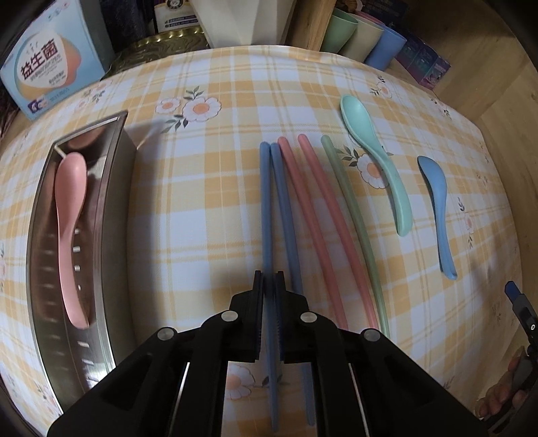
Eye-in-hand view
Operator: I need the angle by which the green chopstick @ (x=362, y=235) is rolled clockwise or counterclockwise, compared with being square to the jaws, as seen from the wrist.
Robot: 16° CCW
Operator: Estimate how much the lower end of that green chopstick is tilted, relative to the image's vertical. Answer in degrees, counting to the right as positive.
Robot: 17
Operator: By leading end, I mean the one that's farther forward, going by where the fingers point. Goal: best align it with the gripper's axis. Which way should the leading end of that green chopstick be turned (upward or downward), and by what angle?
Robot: Turn it 60° down
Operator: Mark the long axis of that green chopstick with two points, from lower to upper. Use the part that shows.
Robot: (x=386, y=339) and (x=323, y=135)
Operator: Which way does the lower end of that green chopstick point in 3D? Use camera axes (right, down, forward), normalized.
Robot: [0.24, 0.93, -0.26]
